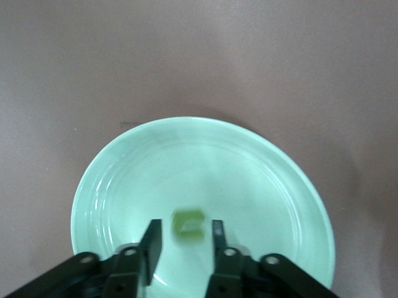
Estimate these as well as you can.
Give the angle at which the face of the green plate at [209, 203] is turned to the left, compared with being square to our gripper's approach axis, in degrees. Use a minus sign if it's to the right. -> 12
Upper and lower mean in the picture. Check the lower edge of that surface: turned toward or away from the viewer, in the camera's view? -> Away
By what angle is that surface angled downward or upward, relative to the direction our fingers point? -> 5 degrees down
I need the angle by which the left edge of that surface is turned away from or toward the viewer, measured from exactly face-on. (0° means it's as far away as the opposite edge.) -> 11 degrees away
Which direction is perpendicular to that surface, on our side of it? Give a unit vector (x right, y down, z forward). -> x=-0.22, y=0.17, z=-0.96
